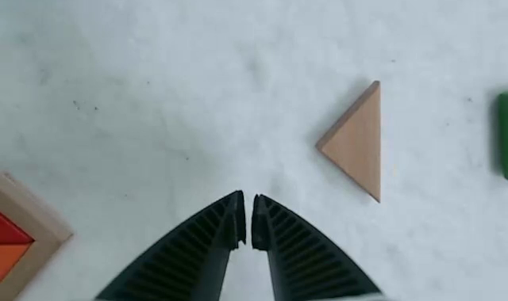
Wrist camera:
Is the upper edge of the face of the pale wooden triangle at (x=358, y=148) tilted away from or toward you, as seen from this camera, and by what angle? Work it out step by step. Normal (right, down, forward): x=-0.03, y=0.20, z=-0.98
Result: Toward by 12°.
